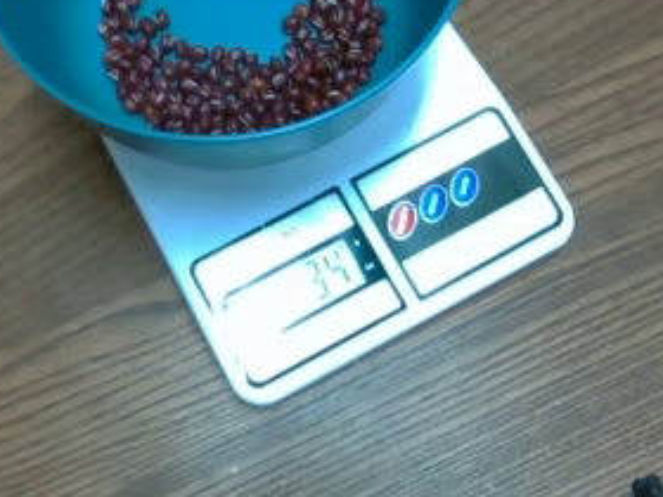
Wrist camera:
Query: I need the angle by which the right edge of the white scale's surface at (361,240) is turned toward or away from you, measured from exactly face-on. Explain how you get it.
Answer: Normal (right, down, forward): [0.08, -0.21, -0.97]
Result: Away from me by 7 degrees
